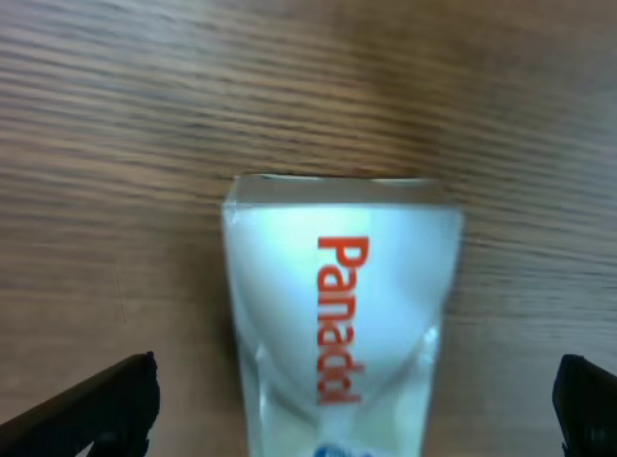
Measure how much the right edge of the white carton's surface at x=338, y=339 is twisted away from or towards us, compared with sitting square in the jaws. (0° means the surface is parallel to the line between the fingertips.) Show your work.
Normal (right, down, forward): (-0.05, 0.42, -0.91)
Line between the fingertips: (0.99, 0.01, -0.12)
Result: Away from us by 4 degrees.
